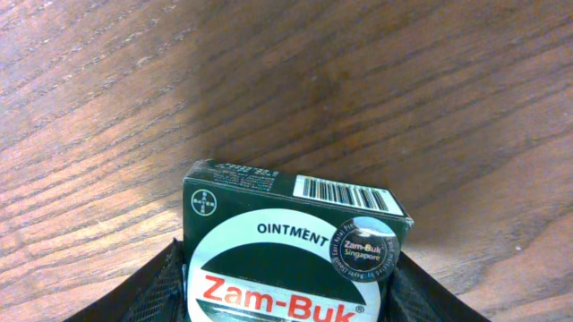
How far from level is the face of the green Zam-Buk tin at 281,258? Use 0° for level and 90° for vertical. 6 deg.
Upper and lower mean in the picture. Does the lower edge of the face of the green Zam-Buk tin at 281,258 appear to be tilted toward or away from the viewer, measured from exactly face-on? Away.
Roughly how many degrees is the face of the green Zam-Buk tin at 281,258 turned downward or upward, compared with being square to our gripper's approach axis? 16 deg up.
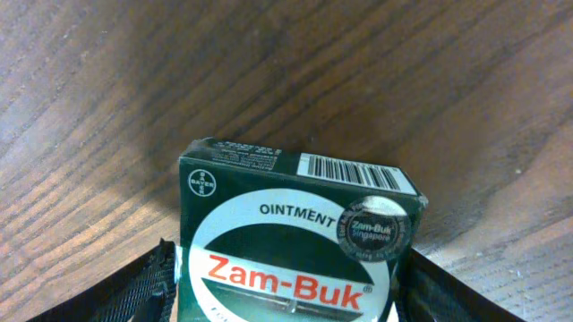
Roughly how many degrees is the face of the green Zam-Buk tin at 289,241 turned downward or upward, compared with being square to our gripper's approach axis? 9 deg up.
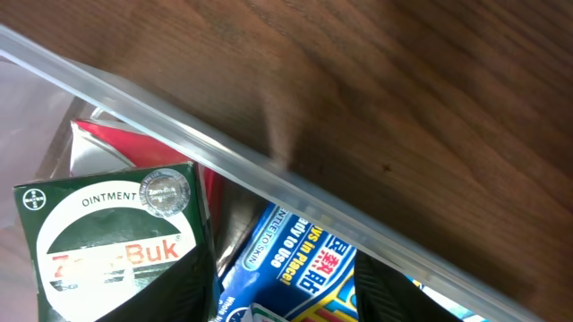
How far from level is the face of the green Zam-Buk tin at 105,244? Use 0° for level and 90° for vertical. 5 deg.
